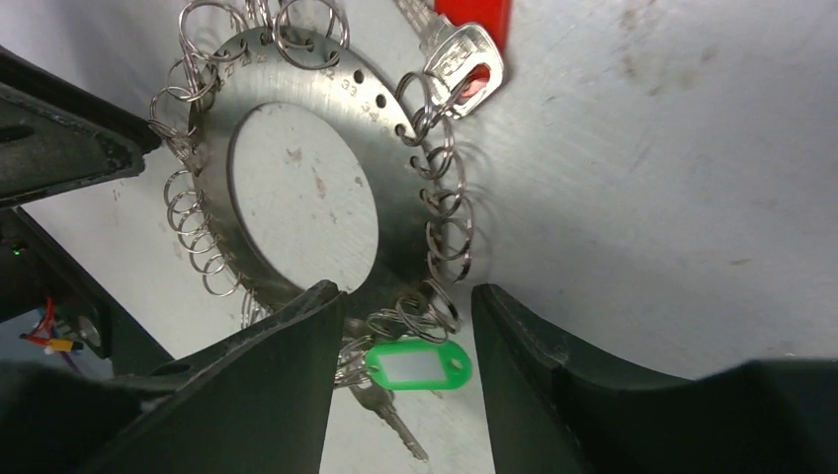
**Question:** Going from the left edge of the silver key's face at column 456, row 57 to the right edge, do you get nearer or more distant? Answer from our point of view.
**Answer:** nearer

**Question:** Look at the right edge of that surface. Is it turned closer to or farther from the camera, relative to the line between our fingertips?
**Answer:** closer

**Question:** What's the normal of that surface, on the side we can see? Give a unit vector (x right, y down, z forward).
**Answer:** x=-0.54, y=0.35, z=-0.77

